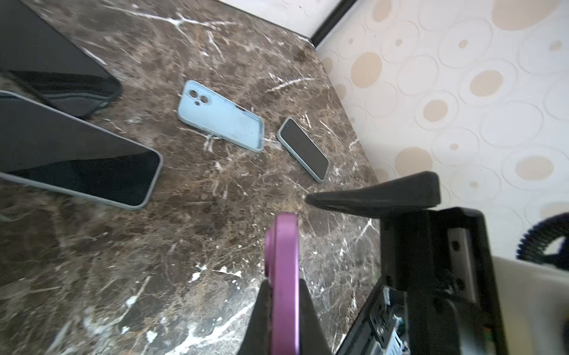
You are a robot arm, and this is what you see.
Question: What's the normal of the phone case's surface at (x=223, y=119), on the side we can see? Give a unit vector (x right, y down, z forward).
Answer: [0.63, -0.35, -0.70]

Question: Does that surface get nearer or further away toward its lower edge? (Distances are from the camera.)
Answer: nearer

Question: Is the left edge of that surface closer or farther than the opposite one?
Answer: closer

